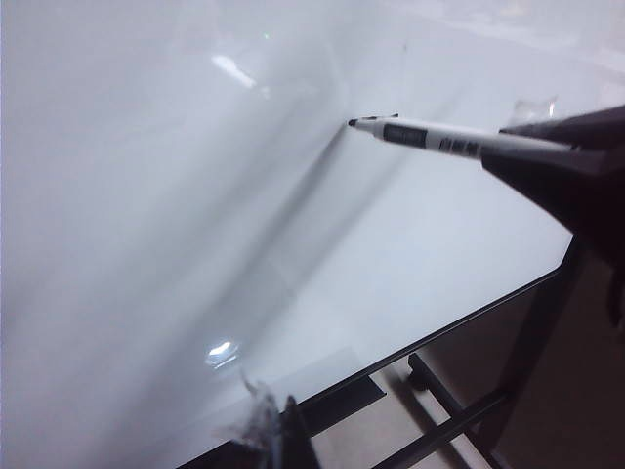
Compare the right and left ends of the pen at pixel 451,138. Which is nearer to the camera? Right.
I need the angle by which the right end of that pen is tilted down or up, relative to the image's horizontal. Down by 7°.
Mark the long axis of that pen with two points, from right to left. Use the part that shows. 569,152 and 347,125
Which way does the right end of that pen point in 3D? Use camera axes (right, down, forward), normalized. [0.73, 0.25, -0.64]
